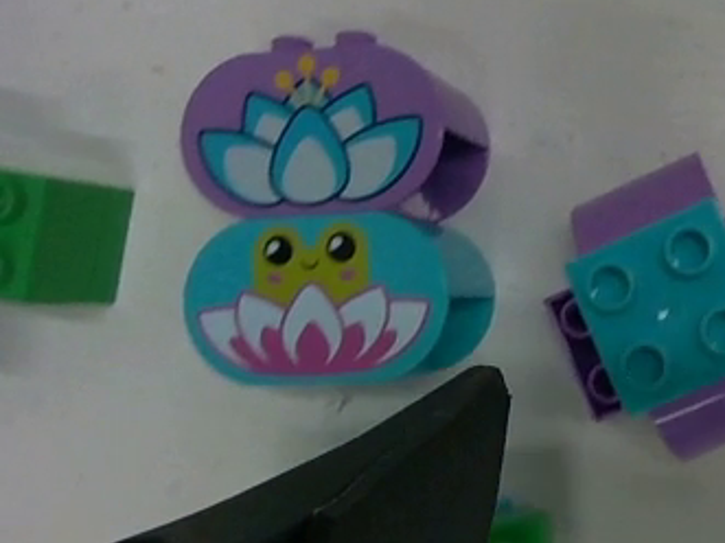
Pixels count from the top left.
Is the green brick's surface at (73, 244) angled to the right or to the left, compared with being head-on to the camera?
to the right
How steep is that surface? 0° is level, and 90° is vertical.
89°
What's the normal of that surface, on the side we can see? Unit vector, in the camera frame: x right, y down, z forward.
x=0.88, y=0.17, z=-0.45
